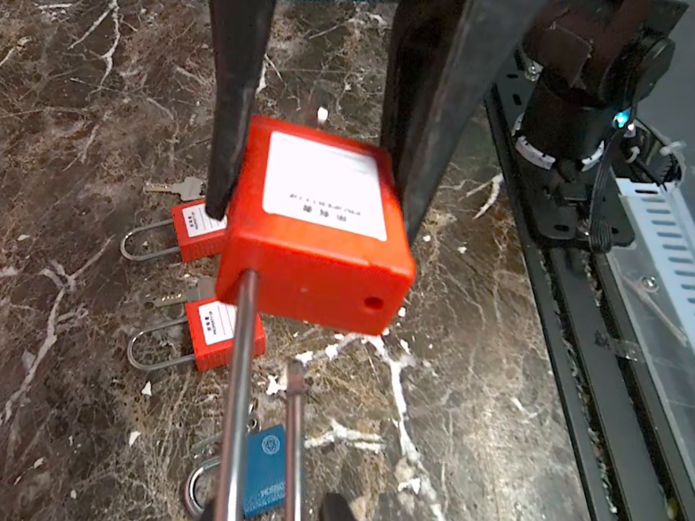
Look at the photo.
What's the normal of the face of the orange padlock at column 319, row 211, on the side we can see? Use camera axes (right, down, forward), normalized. [0.32, -0.64, -0.69]
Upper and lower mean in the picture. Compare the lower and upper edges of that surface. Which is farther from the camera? the upper edge
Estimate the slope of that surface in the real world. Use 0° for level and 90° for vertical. 15 degrees
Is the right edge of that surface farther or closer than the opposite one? farther
